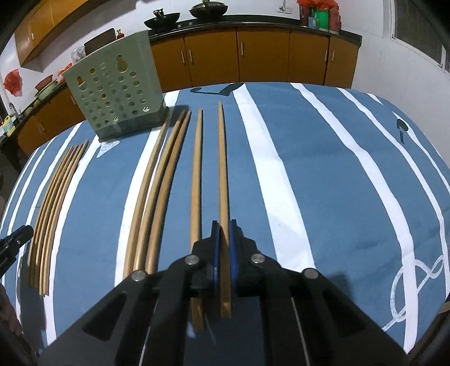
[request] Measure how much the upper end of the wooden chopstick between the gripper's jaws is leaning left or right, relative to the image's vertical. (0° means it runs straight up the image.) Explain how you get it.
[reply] Ends: upper (x=221, y=101); lower (x=226, y=317)
Result: left by 1 deg
